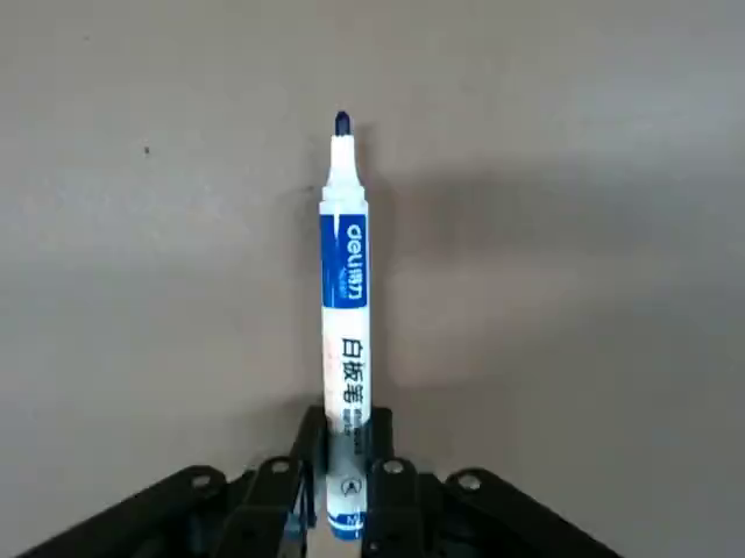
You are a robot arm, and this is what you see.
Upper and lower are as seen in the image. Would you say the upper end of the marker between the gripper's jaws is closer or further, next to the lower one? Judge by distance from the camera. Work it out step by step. Ends: upper x=343, y=112; lower x=348, y=540
Axis, lower to upper (right, down, forward): (-0.01, -0.99, -0.11)
Result: closer
